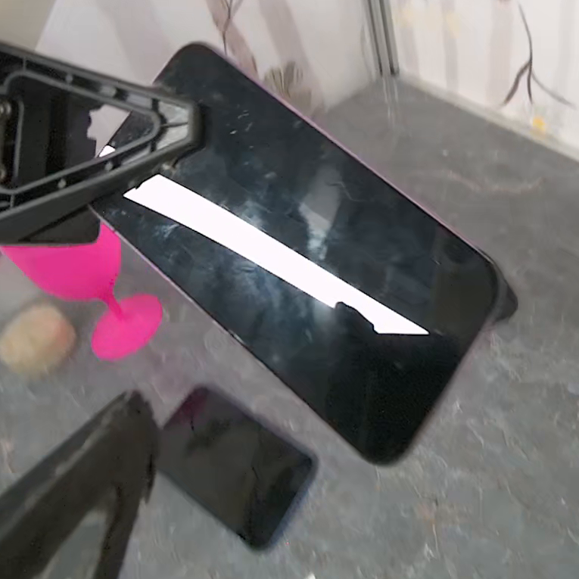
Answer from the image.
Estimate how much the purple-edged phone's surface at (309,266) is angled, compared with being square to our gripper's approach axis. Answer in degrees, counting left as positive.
9
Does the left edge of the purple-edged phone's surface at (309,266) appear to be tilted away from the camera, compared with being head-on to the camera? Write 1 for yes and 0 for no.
1
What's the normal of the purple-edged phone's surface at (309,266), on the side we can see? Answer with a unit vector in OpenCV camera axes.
[-0.32, 0.03, -0.95]
